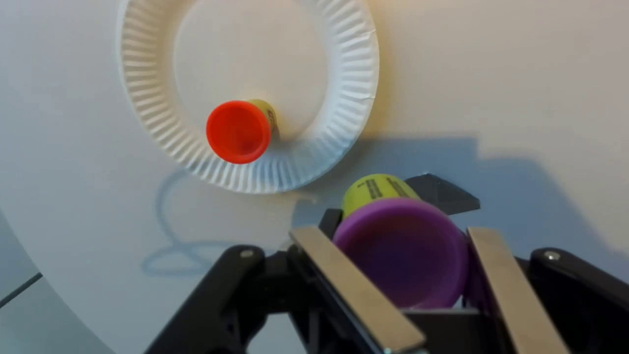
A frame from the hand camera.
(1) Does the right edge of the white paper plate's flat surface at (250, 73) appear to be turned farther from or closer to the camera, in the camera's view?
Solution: closer to the camera
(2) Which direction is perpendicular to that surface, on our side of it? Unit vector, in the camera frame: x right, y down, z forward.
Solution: [-0.16, 0.38, -0.91]
